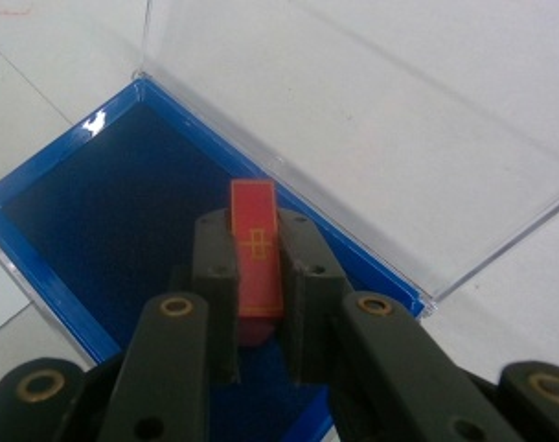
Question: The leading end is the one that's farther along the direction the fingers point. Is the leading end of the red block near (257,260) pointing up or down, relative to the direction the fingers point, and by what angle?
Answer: 47° up

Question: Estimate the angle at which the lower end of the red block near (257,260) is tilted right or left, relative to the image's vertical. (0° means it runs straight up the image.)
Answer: 5° right

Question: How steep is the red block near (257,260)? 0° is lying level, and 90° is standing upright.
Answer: 1°

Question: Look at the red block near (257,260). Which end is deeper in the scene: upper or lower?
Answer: the upper end

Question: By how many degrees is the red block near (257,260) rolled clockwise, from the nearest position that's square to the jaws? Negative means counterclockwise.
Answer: -3

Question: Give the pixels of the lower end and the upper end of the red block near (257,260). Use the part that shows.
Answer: (264,344) and (250,178)

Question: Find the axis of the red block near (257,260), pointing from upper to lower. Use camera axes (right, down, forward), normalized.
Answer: [0.11, 0.90, -0.41]

